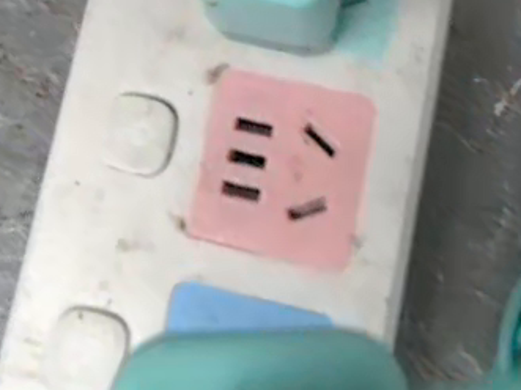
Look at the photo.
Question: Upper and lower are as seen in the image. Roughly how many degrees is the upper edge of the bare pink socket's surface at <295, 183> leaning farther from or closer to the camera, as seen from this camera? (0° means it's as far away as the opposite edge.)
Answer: farther by 4 degrees

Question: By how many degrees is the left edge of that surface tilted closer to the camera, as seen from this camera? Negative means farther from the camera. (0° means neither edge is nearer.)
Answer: -3

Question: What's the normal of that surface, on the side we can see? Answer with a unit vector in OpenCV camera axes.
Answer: (-0.09, -0.05, -0.99)

